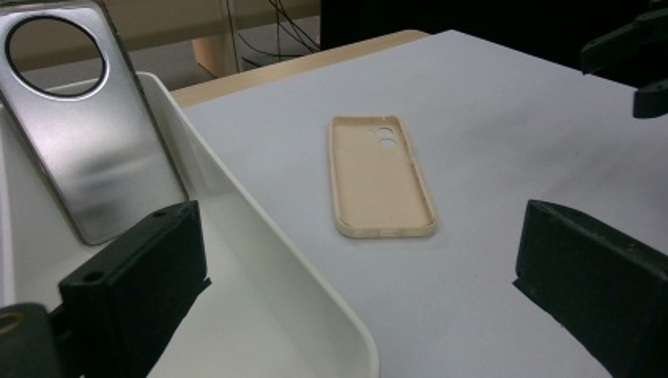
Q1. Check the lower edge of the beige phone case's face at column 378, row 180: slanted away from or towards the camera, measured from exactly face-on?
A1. towards

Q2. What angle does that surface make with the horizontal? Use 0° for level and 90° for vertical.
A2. 1°

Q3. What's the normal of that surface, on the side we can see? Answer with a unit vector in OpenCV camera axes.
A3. x=0.05, y=-0.74, z=-0.67

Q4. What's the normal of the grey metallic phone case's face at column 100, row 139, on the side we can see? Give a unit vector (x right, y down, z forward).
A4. x=0.54, y=0.05, z=-0.84

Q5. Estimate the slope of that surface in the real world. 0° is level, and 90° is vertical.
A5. 57°

